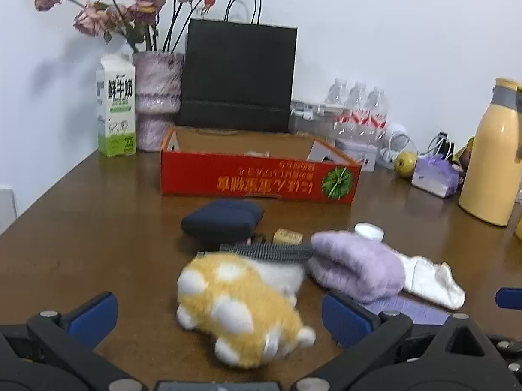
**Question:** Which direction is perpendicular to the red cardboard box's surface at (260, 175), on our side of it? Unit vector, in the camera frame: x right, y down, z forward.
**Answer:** [0.18, 0.41, -0.89]

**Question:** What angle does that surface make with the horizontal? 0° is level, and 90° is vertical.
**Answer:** 88 deg

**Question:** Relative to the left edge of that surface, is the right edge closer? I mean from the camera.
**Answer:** no

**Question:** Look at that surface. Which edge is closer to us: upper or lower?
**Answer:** upper

